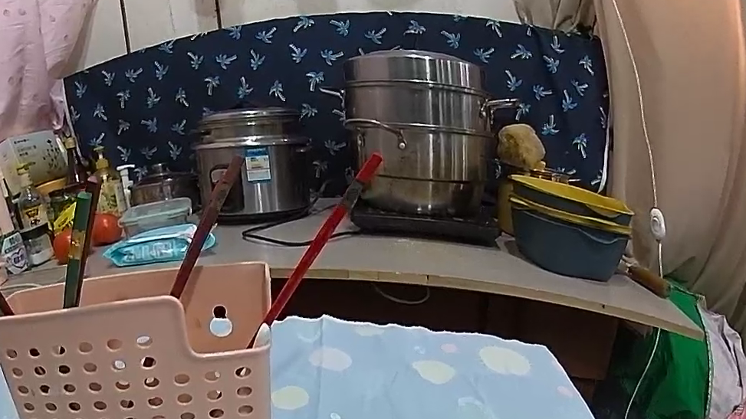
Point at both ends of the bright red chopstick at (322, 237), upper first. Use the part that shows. (379, 153) and (265, 324)
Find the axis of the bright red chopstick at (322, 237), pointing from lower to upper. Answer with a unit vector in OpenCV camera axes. x=0.56, y=-0.83, z=-0.02
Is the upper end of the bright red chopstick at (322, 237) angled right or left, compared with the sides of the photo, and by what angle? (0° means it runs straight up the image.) right by 34 degrees
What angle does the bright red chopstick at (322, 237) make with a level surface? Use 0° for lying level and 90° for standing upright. 56 degrees
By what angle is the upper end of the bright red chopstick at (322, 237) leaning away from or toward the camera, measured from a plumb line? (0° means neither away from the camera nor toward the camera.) away from the camera by 5 degrees
